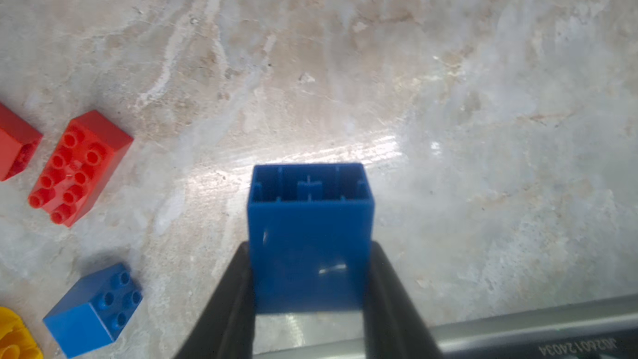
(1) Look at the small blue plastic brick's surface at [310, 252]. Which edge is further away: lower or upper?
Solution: the lower edge
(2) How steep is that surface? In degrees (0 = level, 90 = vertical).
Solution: 5°
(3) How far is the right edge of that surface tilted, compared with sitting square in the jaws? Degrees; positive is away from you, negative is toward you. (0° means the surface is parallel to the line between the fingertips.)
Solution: 0
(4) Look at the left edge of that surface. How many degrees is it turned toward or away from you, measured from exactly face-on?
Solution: toward me by 1°
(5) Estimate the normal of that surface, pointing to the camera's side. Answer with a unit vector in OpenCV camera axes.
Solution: [0.04, 0.50, -0.86]
